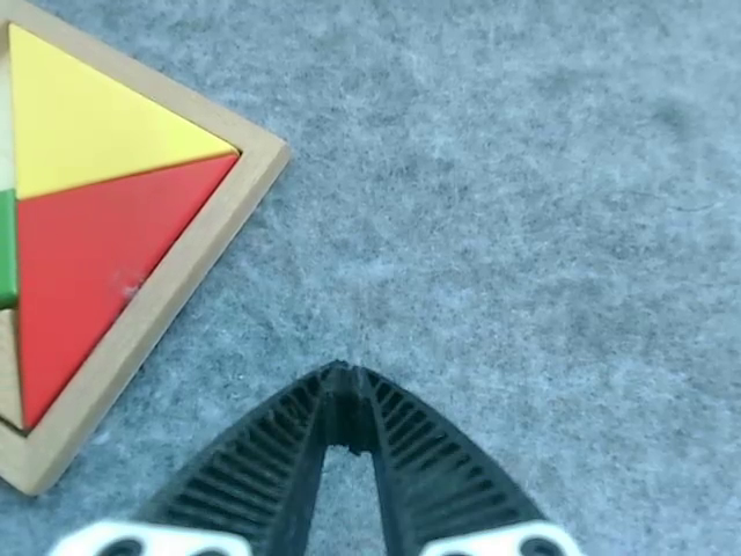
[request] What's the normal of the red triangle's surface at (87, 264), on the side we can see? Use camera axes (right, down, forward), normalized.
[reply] x=-0.03, y=-0.29, z=-0.96
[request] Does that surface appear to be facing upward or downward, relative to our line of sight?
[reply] Up.
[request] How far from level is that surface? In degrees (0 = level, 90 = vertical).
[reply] 1 degree.
